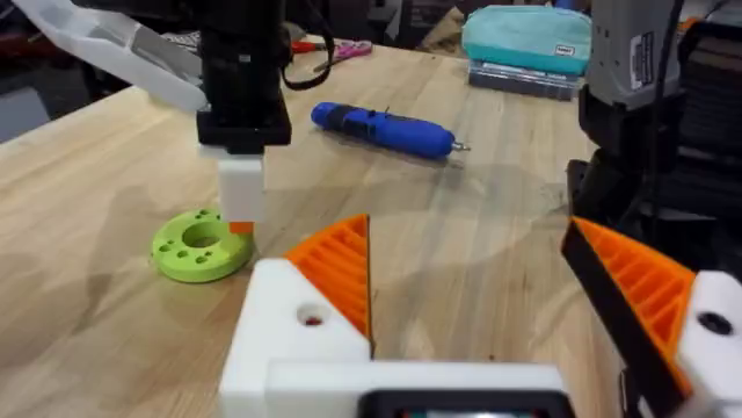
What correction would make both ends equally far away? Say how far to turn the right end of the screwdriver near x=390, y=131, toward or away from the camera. turn it 21 degrees away from the camera
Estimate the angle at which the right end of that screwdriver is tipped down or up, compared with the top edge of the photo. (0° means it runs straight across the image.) 14 degrees down
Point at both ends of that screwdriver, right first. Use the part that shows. x=469, y=151 and x=312, y=111
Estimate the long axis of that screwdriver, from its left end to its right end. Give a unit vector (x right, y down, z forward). (0.89, 0.29, -0.34)
